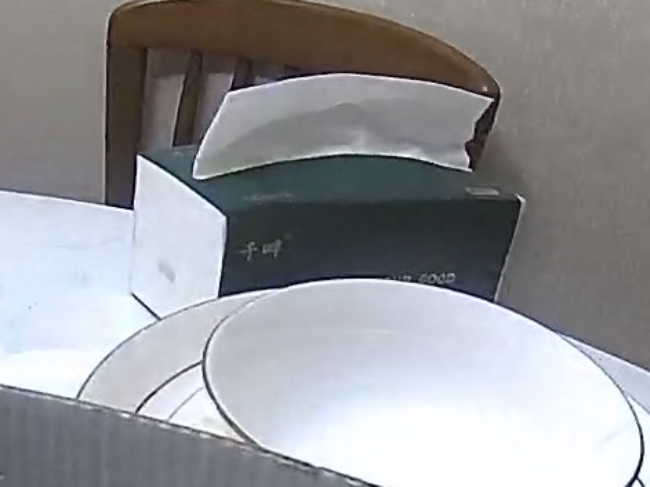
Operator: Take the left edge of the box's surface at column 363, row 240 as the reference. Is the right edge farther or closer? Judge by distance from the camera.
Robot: farther
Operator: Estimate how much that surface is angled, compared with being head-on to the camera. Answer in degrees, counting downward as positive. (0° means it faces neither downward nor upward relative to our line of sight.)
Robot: 21
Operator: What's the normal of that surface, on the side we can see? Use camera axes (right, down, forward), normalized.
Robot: x=0.52, y=0.30, z=-0.80
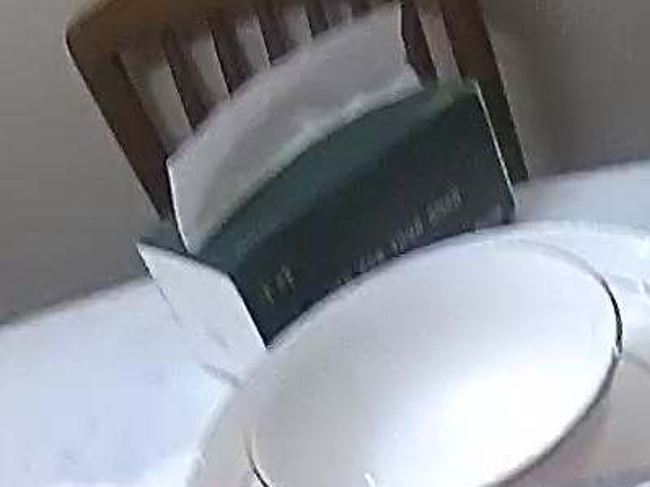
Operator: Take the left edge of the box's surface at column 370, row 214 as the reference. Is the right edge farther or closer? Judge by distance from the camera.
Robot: farther
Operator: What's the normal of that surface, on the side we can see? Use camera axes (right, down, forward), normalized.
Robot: x=0.54, y=0.08, z=-0.84
